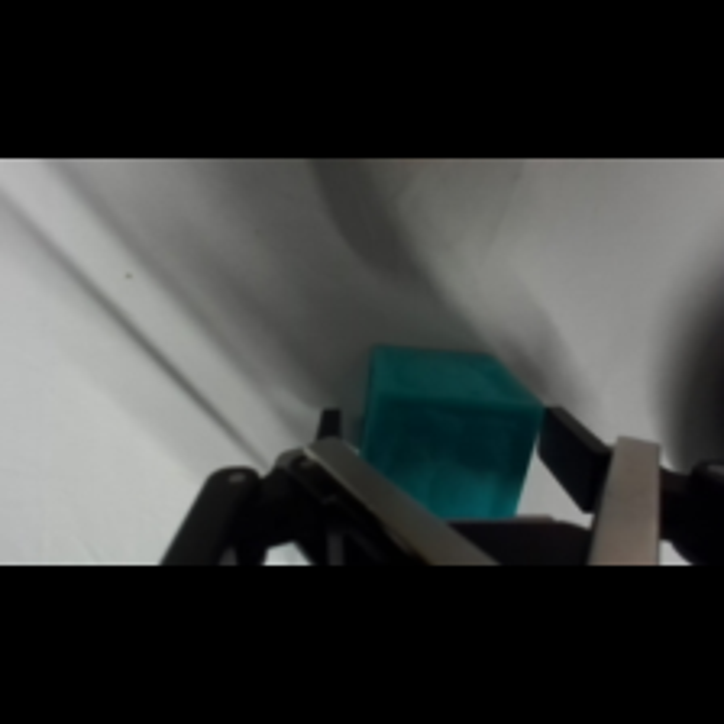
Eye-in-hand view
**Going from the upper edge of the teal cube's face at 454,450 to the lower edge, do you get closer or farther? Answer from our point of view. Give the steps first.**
Normal (right, down, forward): [0.01, 0.30, -0.96]
Result: farther

